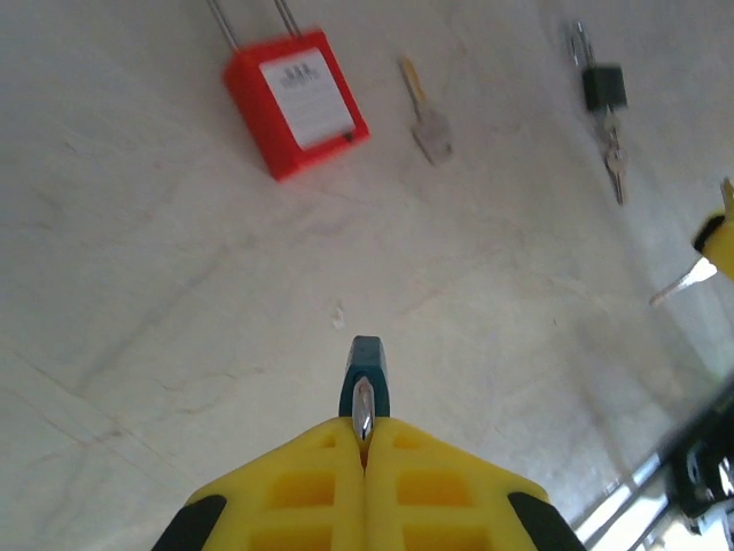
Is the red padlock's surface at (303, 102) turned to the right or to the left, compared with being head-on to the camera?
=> To the right
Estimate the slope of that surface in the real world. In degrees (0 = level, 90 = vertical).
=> 1 deg
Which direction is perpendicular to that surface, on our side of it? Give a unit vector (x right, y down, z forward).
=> (0.54, -0.05, -0.84)
